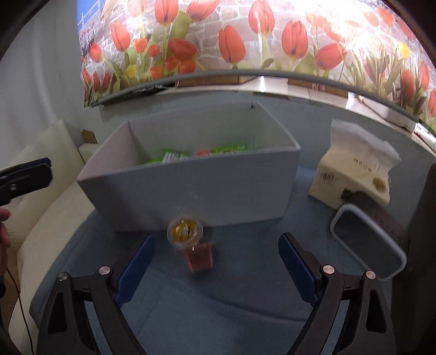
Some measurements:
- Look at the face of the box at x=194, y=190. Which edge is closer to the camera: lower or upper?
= The upper edge
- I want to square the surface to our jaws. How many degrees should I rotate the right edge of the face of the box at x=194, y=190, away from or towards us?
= Turn it towards us by 3 degrees
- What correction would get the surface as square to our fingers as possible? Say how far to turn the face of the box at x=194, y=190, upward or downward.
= Turn it upward by 28 degrees
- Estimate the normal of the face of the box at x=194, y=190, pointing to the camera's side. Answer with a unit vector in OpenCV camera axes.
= x=0.07, y=0.63, z=-0.77
